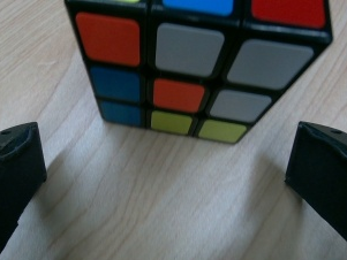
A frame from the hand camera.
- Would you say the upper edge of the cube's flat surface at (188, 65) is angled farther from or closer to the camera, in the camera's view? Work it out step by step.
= Normal (right, down, forward): (-0.14, 0.88, -0.45)
Result: Closer.
